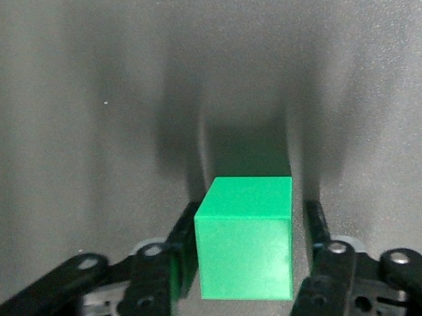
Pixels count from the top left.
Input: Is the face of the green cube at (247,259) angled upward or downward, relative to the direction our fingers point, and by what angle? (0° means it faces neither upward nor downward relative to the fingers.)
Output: 4° downward.
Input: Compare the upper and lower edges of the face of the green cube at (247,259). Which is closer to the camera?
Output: The upper edge.
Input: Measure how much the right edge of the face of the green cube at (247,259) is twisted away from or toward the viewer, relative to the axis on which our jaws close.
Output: 2° toward the viewer.
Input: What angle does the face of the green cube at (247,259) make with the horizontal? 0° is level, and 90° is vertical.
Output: 3°.
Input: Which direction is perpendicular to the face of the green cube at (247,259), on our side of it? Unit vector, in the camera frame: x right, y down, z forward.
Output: (-0.21, 0.30, -0.93)
